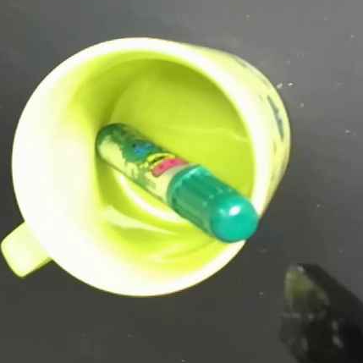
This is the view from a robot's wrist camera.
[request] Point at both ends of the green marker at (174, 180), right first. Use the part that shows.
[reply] (252, 233) and (100, 130)
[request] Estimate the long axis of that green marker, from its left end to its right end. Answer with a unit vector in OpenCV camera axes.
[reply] (0.42, 0.29, -0.86)
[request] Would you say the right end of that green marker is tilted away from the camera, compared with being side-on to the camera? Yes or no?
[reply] No
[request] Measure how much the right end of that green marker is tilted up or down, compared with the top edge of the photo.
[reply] 34 deg down
